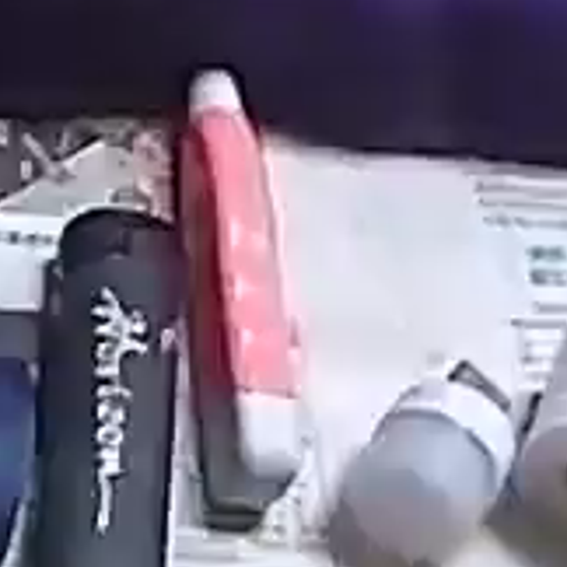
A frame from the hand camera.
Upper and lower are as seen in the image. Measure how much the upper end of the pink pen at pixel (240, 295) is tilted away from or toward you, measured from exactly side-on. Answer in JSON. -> {"direction": "away", "degrees": 37}
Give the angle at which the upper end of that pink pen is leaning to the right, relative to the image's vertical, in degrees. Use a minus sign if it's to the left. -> -6
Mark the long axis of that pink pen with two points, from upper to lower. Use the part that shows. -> (214, 71) and (260, 519)
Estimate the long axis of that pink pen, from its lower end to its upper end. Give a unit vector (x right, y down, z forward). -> x=-0.10, y=-0.80, z=0.60
